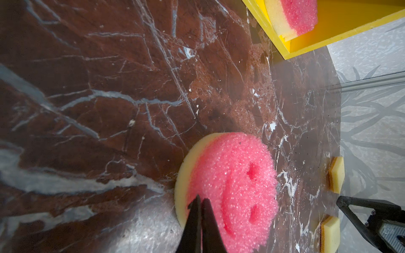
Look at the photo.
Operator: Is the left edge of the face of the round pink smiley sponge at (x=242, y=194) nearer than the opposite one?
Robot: yes
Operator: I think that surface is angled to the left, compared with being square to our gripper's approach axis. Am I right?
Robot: no
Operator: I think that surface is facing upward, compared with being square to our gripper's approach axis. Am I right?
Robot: yes
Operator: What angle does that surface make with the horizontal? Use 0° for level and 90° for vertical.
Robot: 4°
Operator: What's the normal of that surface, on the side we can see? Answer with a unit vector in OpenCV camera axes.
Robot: [0.56, -0.07, -0.82]
